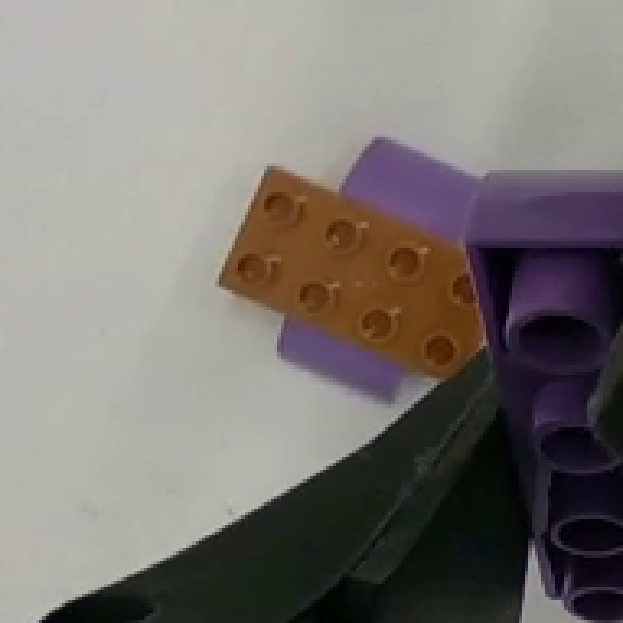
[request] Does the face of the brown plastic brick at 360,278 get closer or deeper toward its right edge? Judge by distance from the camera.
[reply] Closer
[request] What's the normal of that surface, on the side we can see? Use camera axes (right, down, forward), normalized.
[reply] [-0.24, 0.07, -0.97]
